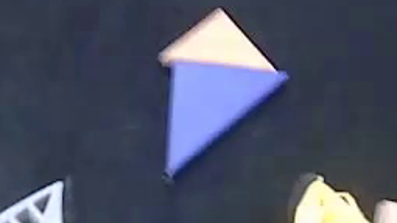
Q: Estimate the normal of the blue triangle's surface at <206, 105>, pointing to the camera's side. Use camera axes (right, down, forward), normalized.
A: (0.17, -0.30, -0.94)
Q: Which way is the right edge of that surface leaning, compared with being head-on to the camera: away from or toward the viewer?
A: away from the viewer
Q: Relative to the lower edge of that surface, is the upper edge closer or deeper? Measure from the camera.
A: deeper
